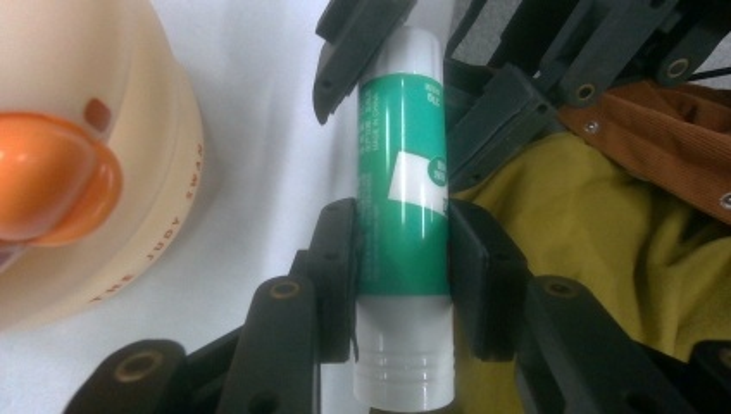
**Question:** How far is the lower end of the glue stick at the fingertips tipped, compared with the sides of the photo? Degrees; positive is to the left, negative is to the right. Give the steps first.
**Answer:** Ends: lower 407,411; upper 401,26
Result: -1

